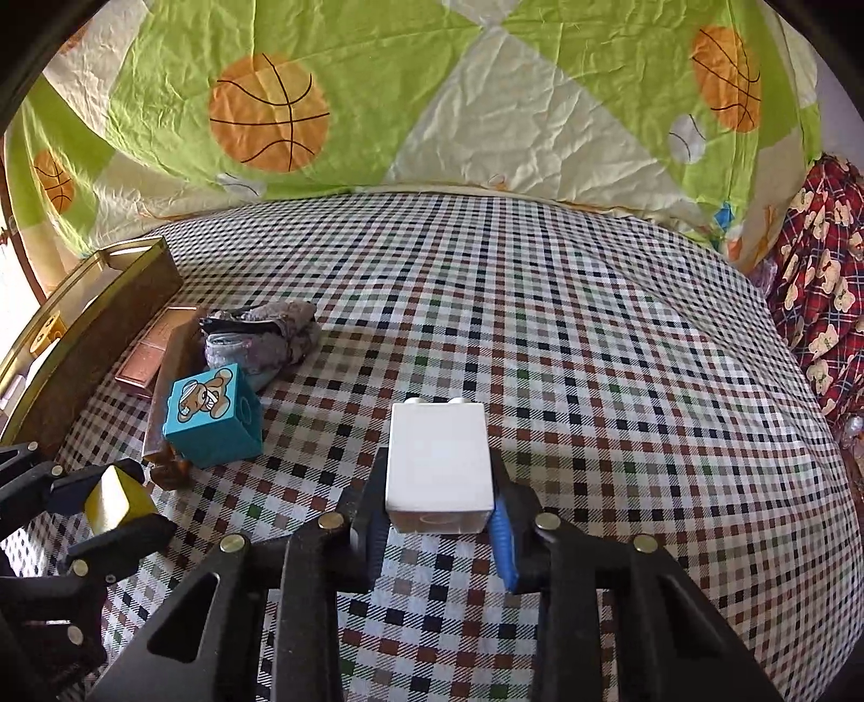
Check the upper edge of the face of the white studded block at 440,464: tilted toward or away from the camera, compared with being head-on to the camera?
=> away
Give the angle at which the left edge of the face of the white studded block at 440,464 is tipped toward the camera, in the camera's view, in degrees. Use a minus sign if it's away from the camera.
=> 1
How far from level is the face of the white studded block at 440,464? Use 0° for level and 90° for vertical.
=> 2 degrees
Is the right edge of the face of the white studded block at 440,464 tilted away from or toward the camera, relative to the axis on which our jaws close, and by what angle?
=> 0 degrees
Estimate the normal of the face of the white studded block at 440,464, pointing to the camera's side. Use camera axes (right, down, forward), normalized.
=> (0.00, -0.68, -0.74)
